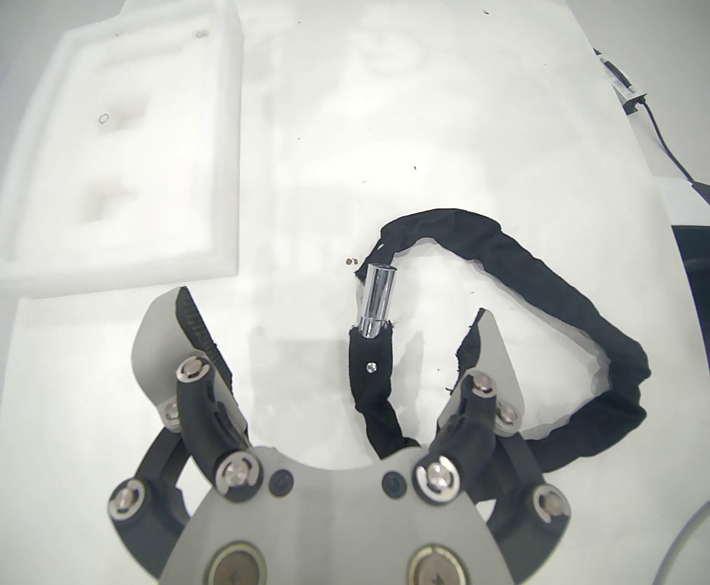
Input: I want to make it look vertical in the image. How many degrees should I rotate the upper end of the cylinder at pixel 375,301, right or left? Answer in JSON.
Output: {"turn": "left", "degrees": 11}
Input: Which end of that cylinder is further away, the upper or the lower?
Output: the lower end
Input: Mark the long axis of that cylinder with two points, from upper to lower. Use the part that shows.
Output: 382,264 and 368,338
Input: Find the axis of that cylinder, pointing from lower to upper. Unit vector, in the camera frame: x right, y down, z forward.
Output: [0.16, -0.95, -0.27]
